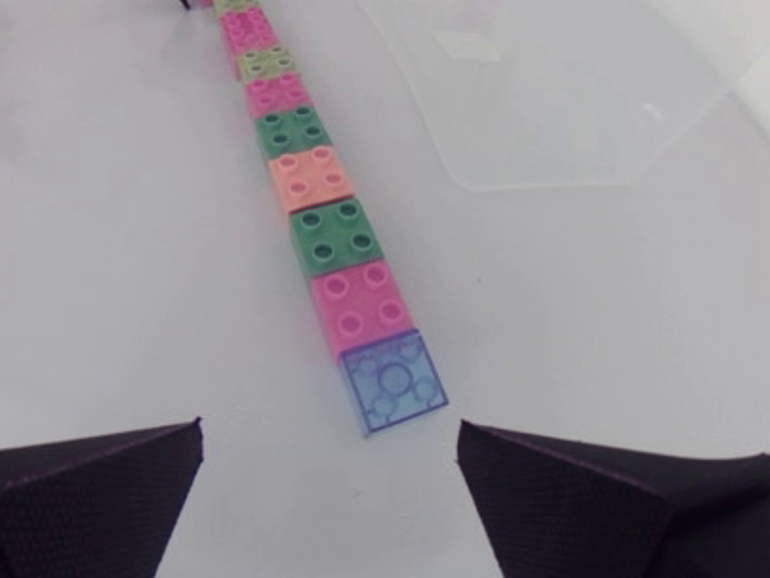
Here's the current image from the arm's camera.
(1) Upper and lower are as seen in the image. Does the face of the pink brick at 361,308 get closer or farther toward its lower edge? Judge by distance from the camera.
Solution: Closer
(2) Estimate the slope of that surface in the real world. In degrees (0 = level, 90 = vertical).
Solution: 1°
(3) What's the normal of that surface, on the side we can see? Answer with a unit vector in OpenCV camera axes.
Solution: x=0.13, y=-0.41, z=-0.90
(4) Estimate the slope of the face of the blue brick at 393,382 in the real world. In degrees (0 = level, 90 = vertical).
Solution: 3°
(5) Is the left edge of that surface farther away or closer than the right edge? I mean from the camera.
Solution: Closer
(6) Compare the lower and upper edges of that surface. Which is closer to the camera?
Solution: The lower edge
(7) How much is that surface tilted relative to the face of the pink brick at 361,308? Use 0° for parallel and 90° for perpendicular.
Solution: 1°
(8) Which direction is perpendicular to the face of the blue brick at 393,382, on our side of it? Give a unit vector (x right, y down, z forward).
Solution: x=0.13, y=-0.39, z=-0.91
